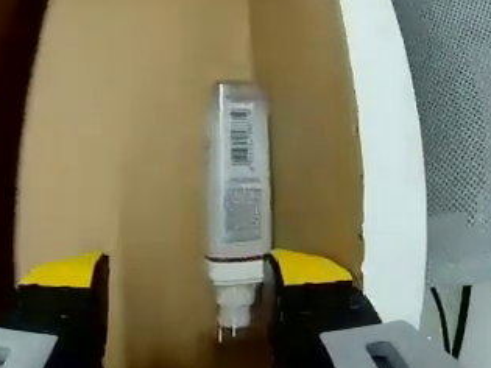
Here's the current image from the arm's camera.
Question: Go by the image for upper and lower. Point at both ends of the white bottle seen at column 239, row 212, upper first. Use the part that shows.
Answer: column 240, row 83 and column 231, row 339

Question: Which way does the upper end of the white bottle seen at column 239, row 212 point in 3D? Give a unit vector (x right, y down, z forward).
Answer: (0.02, -1.00, 0.04)

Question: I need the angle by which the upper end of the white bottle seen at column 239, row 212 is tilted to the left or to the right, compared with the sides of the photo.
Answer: 2 degrees right

